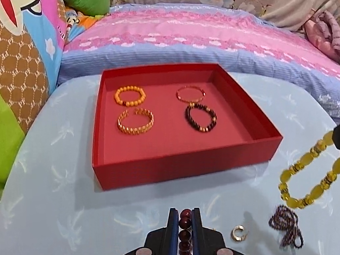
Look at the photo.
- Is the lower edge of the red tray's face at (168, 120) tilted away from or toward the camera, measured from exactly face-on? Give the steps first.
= Normal (right, down, forward): x=0.04, y=-0.75, z=-0.66
Result: toward the camera
